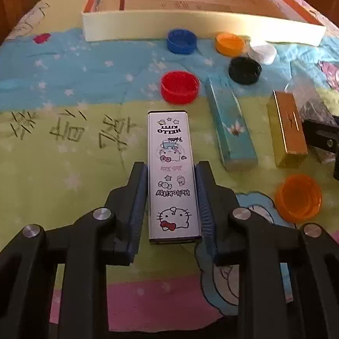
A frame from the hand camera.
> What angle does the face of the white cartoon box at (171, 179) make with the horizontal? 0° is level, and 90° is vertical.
4 deg
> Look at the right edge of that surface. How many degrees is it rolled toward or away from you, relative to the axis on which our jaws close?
3 deg away from me
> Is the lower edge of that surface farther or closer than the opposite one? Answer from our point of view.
closer
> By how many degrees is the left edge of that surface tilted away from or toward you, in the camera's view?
4 deg toward me
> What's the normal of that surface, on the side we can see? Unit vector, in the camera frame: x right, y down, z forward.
x=0.06, y=-0.40, z=-0.92
